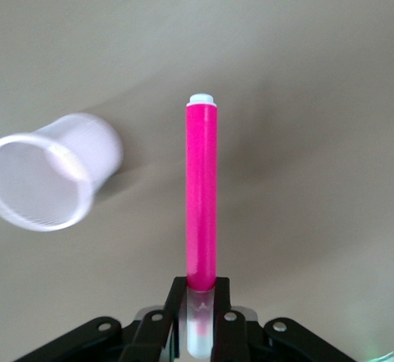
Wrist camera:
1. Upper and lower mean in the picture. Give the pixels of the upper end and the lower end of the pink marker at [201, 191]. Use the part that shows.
[201, 93] and [202, 290]
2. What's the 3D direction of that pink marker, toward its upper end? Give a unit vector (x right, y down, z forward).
x=-0.01, y=-0.99, z=-0.15
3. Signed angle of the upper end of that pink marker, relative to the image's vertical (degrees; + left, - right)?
0
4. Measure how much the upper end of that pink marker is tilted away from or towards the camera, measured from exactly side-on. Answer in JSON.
{"direction": "towards", "degrees": 12}
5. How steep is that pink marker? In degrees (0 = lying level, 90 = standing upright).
17°
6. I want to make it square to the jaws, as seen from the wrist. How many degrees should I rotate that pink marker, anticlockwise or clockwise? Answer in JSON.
{"turn": "anticlockwise", "degrees": 2}
